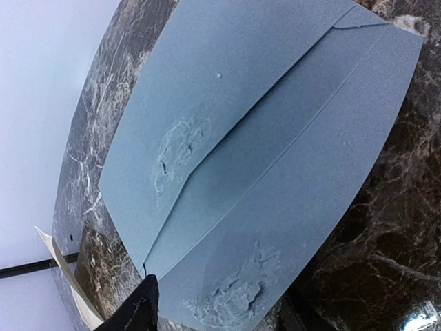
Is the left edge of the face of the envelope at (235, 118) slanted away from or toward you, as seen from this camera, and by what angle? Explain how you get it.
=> Normal (right, down, forward): x=-0.65, y=0.05, z=-0.76
Result: 37° away.
